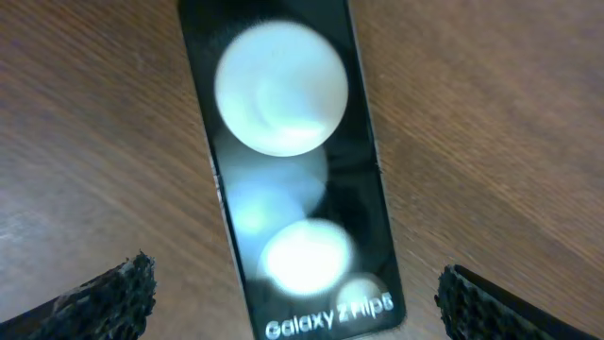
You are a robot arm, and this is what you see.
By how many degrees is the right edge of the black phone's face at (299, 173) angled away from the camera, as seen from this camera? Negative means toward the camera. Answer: 4
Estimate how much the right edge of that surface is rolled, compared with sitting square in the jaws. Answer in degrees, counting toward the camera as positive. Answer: -5
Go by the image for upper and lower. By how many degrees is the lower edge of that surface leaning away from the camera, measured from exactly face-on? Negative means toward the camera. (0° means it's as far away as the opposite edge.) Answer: 3
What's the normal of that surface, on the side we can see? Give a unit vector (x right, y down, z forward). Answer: x=0.08, y=0.04, z=-1.00
